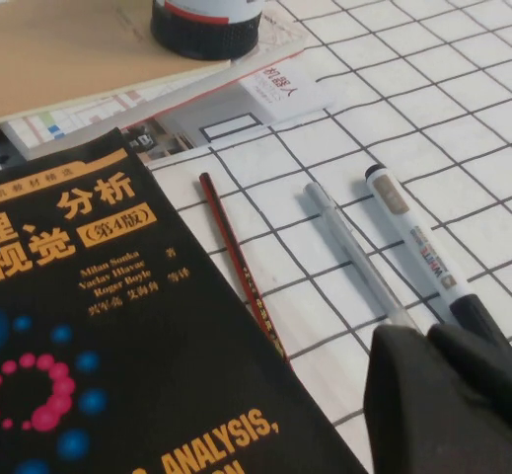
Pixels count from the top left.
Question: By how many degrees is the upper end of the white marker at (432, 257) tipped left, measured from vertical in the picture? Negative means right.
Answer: 34

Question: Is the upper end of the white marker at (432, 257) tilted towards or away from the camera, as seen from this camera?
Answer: away

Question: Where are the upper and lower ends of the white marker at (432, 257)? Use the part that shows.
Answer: (370, 167) and (499, 354)

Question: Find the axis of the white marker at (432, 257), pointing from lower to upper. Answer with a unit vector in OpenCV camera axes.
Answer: (-0.33, -0.73, 0.59)

